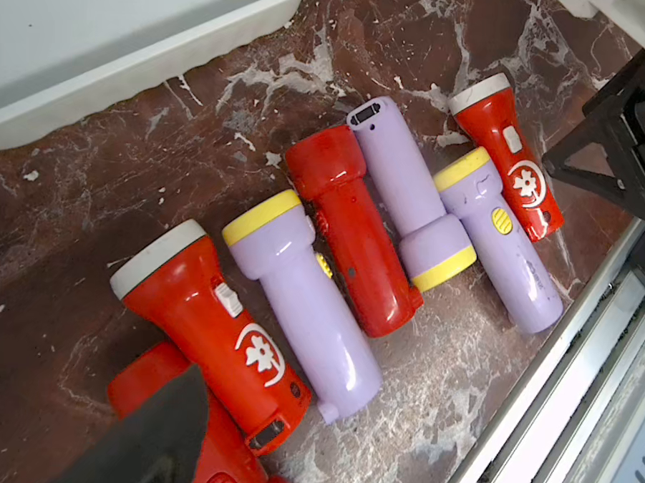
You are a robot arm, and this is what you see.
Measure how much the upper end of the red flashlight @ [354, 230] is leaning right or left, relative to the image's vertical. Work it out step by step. Ends: upper [312, 136]; lower [398, 328]
Result: 24 degrees left
